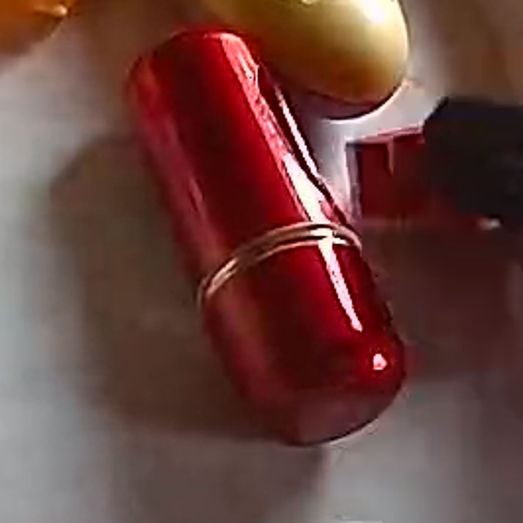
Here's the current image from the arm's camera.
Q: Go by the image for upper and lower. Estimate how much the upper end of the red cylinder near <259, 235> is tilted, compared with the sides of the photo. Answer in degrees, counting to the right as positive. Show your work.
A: Ends: upper <166, 40>; lower <350, 432>
Result: -25
